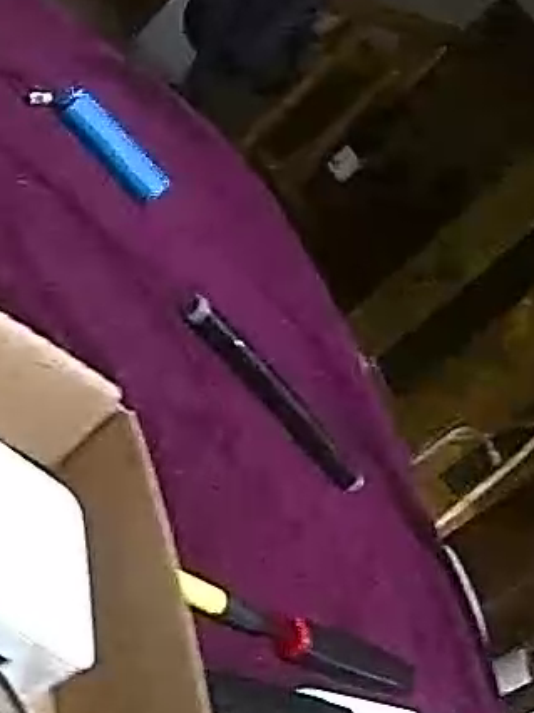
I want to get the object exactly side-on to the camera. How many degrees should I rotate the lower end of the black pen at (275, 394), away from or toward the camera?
Turn it 36 deg toward the camera.
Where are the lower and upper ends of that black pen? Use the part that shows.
(357, 491) and (187, 302)
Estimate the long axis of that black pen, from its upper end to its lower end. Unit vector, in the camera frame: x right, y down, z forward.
[0.59, 0.58, 0.56]
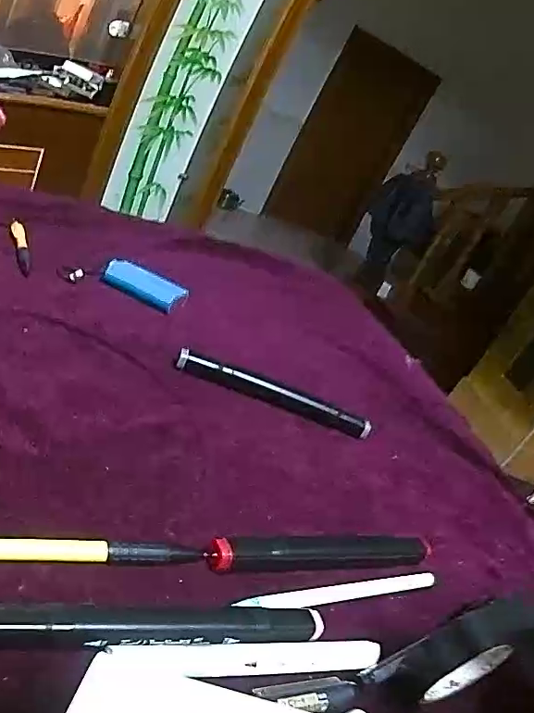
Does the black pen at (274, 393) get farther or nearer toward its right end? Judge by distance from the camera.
Farther.
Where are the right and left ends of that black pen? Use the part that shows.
(369, 433) and (177, 358)
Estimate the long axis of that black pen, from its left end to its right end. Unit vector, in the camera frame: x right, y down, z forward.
[0.90, 0.36, 0.24]
